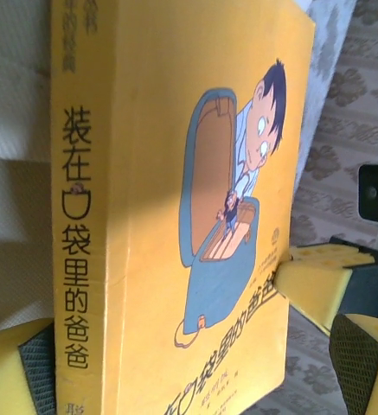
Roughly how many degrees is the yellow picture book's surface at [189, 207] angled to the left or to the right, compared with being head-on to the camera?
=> To the right by 59°.
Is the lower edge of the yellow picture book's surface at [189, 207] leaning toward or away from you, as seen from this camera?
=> Away from me.
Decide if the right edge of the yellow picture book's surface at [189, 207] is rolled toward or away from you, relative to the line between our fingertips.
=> Away from me.
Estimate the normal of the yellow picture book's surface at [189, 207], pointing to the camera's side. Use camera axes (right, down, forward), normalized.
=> (0.84, 0.20, -0.51)
